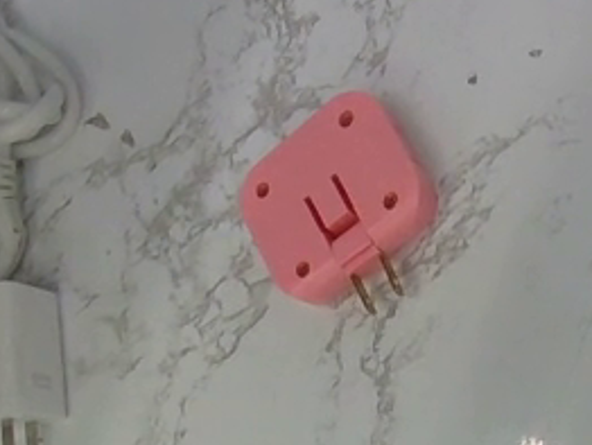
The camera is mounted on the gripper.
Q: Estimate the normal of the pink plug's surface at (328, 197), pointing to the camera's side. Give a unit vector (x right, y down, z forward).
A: (-0.52, -0.26, -0.81)
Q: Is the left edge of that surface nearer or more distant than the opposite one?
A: more distant
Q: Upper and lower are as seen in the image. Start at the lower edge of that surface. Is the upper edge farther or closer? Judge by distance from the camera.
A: farther
